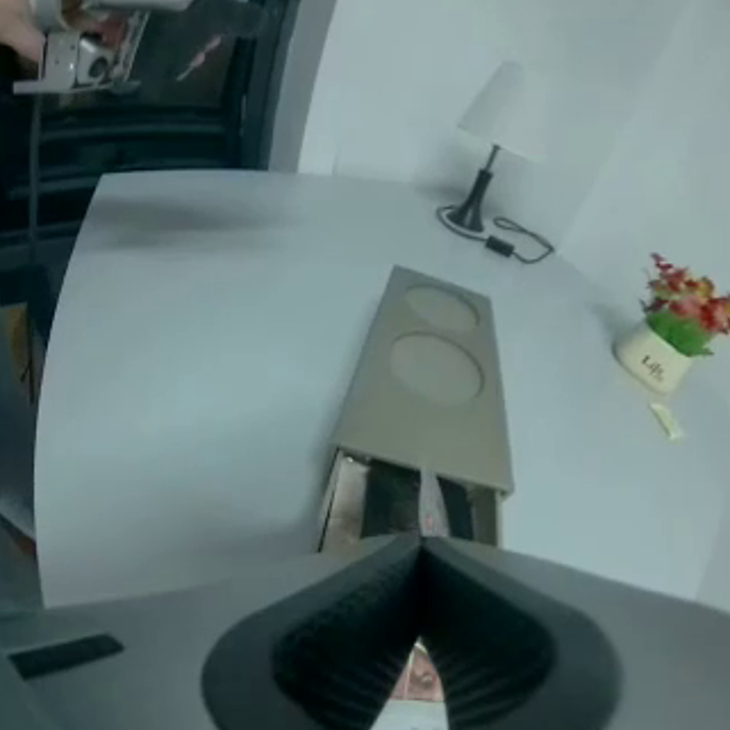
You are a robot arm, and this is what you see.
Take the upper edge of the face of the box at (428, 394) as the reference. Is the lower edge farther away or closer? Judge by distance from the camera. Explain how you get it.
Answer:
Normal (right, down, forward): (0.21, -0.71, -0.68)
Result: closer
